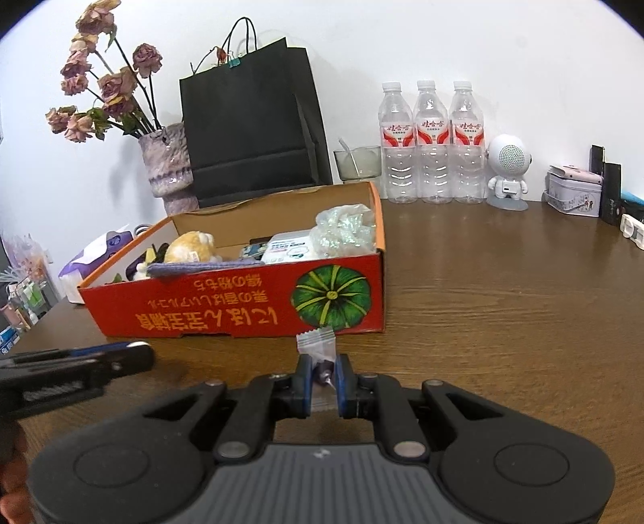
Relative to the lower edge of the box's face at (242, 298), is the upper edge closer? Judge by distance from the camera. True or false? True
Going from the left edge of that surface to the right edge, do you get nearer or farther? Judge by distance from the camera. Nearer
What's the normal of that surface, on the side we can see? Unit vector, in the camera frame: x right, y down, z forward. (-0.11, 0.50, -0.86)
